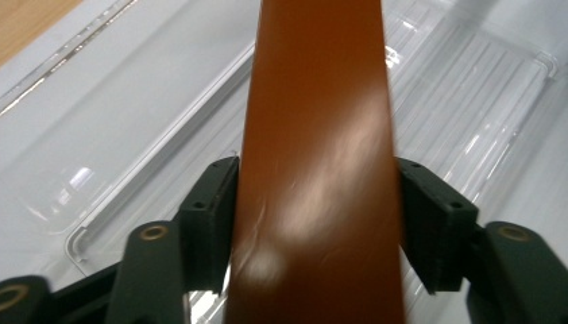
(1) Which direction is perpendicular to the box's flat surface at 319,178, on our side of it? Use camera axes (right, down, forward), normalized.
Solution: x=-0.02, y=-0.33, z=-0.94
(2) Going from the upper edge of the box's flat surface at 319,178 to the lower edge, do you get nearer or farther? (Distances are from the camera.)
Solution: Nearer.
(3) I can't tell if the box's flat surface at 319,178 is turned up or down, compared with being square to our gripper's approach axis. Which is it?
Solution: Up.
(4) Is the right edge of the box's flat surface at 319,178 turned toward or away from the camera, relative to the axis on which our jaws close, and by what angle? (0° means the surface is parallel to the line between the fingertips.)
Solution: Toward the camera by 1°.
